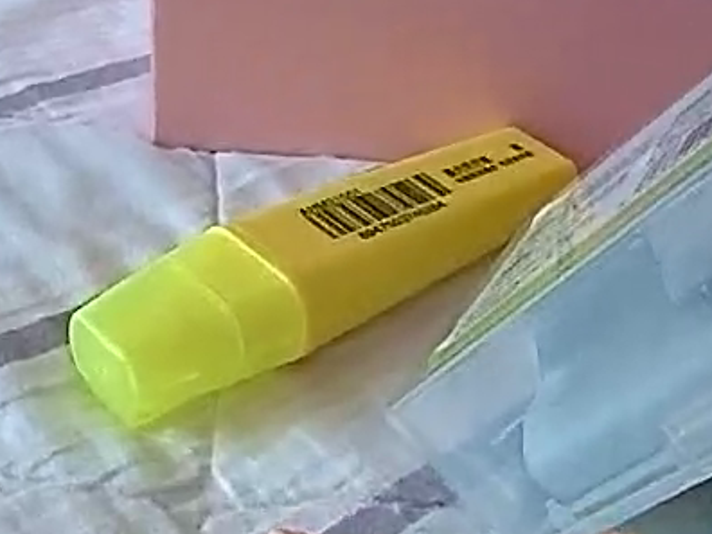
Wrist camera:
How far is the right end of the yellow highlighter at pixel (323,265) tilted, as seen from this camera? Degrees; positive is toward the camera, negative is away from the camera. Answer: -38
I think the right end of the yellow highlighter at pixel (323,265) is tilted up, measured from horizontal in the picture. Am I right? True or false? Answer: true
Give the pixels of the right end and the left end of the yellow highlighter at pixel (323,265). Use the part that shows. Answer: (569,154) and (81,384)
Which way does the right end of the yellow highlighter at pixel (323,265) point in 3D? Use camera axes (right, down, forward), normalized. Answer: [0.72, -0.34, 0.61]
